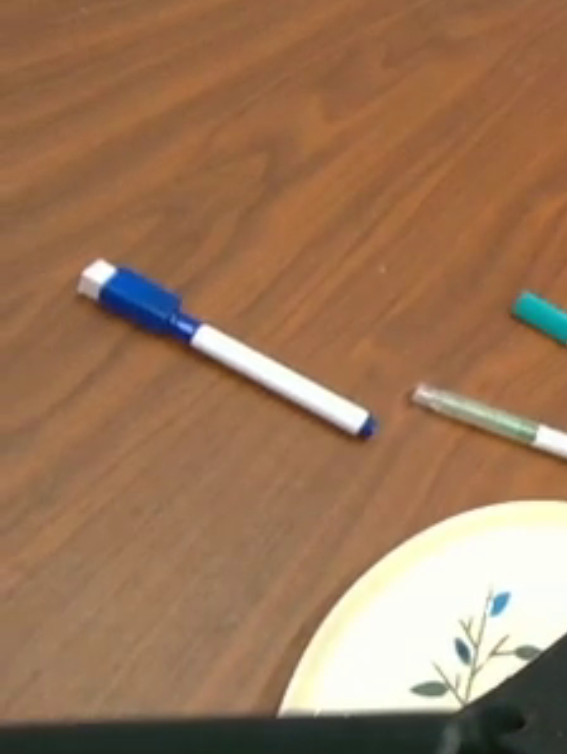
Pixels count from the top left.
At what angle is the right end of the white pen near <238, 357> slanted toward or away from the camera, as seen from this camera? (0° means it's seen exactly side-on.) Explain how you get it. Ends: right <372, 433>; left <85, 270>
Axis, left to right (right, down, forward): x=0.84, y=0.54, z=-0.07
Result: 7 deg toward
